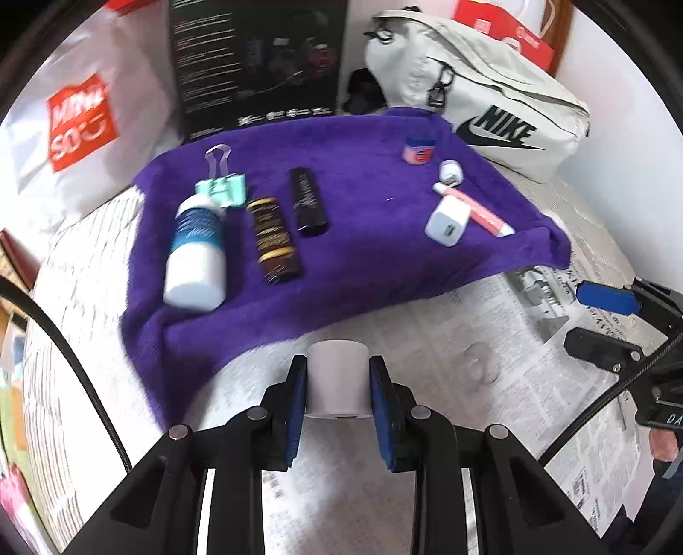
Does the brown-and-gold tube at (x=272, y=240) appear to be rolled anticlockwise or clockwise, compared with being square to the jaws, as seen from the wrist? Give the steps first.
Ends: upper (x=262, y=197); lower (x=284, y=282)
Axis, lower to upper (right, down, forward): [-0.34, -0.80, 0.50]
Fingers: [-0.03, -0.19, 0.98]
Result: anticlockwise
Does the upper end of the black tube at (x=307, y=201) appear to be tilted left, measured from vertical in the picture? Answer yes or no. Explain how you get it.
Ends: upper (x=298, y=167); lower (x=315, y=236)
Result: yes
